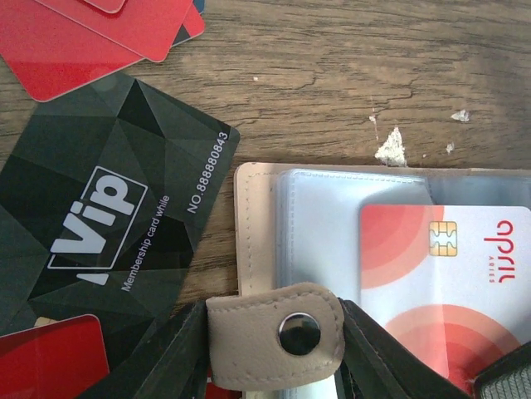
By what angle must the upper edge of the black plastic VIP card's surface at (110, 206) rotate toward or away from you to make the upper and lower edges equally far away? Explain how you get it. Normal (right, down, forward): (0.34, -0.06, -0.94)
Result: Turn it toward me by 2 degrees
